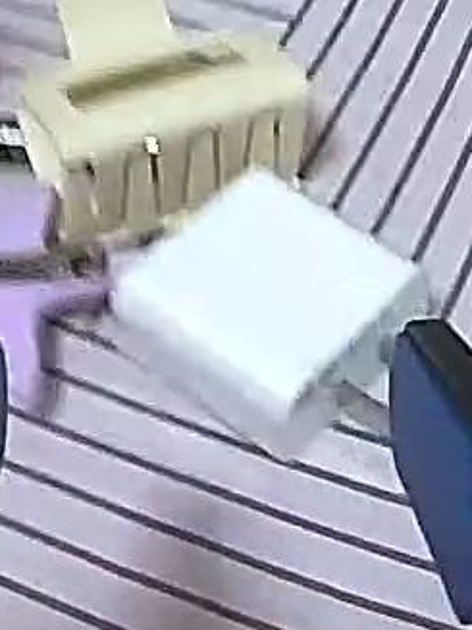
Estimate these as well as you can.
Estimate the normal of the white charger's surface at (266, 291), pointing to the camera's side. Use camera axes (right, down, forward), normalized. x=-0.02, y=-0.59, z=-0.80
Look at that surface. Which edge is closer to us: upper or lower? lower
